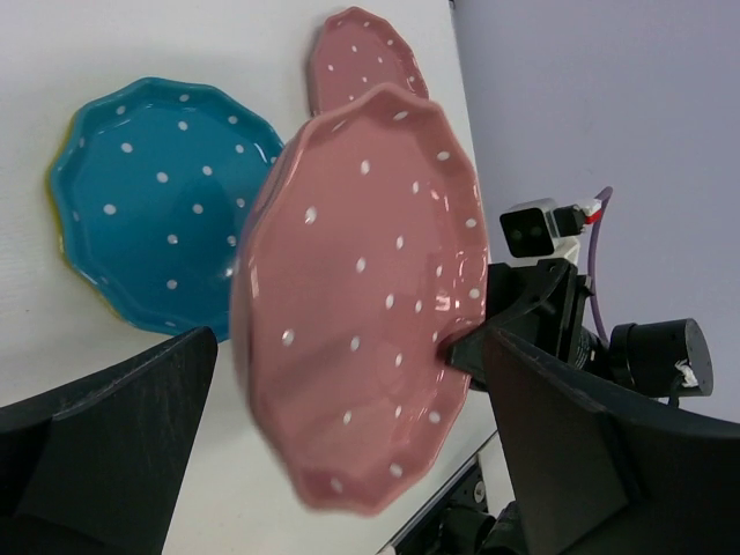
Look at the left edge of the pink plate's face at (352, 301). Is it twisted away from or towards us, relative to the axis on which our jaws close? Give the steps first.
Normal (right, down, forward): (0.78, 0.04, -0.62)
Line between the fingertips: (1.00, 0.00, 0.01)
Result: Towards

